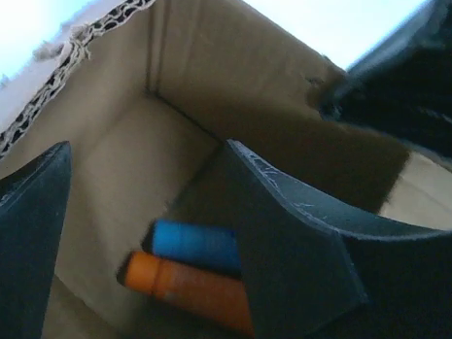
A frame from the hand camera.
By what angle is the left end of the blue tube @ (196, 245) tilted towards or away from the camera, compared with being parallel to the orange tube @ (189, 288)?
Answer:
towards the camera by 2°
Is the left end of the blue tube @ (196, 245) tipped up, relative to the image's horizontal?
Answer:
yes
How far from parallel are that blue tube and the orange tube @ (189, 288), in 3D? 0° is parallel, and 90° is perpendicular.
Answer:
7°
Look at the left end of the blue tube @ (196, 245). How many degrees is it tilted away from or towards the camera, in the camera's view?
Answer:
towards the camera by 4°
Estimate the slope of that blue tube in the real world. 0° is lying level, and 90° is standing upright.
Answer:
3°
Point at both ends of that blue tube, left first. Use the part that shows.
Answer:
(152, 235) and (242, 255)
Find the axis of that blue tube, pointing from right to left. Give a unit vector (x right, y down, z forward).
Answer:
x=-0.98, y=-0.18, z=-0.10
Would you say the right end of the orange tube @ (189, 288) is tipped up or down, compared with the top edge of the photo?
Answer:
down
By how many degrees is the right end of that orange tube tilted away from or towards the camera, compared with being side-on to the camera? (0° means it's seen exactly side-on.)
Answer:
away from the camera by 3°
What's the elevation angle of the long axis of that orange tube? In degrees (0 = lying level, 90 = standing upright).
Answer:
4°
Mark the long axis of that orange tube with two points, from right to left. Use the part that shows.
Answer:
(256, 312) and (127, 265)
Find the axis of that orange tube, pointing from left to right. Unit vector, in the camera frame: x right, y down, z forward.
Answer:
x=0.96, y=0.28, z=0.05
